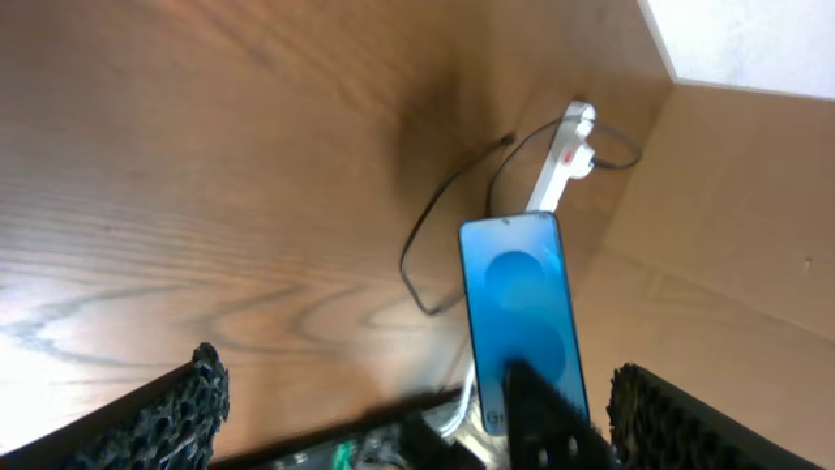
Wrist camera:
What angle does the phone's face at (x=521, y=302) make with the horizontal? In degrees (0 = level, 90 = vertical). 64 degrees.
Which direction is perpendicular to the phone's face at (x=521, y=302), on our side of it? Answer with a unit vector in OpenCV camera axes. x=-0.16, y=-0.15, z=-0.98
